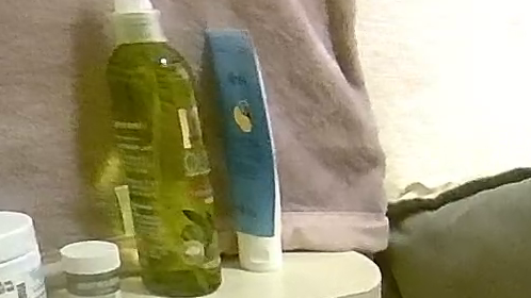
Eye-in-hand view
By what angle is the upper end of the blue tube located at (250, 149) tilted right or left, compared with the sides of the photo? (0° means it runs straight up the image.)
8° left
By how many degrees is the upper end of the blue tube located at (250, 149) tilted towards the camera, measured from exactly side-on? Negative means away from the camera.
3
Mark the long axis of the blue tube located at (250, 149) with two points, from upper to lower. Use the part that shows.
(228, 30) and (262, 271)
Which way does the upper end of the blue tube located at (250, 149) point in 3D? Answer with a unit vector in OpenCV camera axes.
[-0.05, -1.00, -0.06]
